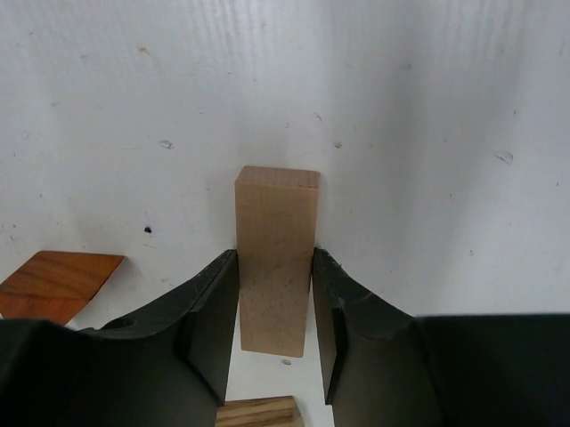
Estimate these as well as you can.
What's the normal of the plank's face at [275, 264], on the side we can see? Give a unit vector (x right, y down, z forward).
x=-0.11, y=0.46, z=-0.88
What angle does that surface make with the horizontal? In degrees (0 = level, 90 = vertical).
3°
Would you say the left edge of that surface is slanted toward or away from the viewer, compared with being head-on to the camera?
Away
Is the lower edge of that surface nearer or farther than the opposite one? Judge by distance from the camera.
Farther
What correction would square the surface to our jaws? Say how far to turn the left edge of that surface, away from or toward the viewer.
Turn it 6° toward the viewer
